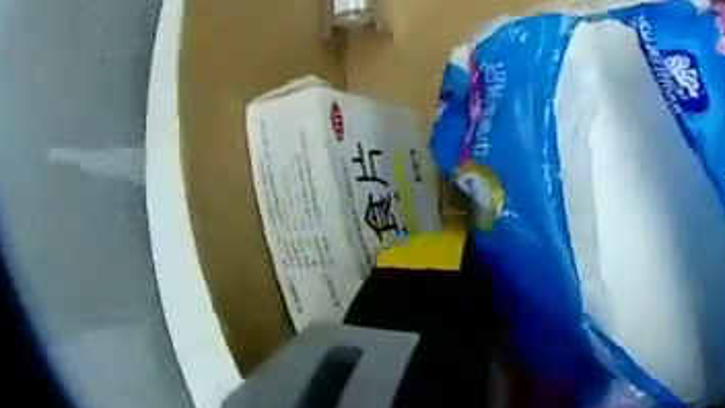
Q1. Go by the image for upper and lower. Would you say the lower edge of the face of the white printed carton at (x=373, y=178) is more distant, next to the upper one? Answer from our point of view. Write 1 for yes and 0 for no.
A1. 0

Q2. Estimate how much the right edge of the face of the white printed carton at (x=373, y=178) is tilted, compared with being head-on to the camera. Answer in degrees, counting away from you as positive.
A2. 57

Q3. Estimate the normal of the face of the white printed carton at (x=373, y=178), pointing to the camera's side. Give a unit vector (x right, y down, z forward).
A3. x=0.80, y=-0.17, z=-0.58

